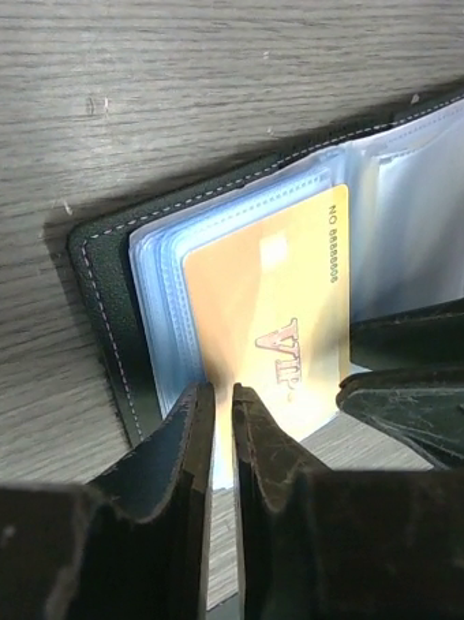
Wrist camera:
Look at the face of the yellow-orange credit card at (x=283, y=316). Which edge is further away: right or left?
right
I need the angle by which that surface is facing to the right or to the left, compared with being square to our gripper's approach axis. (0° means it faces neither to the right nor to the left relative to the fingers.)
36° right
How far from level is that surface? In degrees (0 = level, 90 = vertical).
1°
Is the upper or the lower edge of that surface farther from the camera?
lower
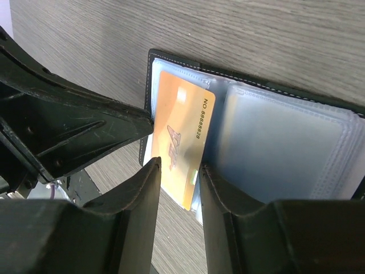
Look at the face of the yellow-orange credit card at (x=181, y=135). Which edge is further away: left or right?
left
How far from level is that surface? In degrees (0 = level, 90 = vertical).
2°
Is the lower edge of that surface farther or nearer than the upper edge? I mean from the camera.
farther
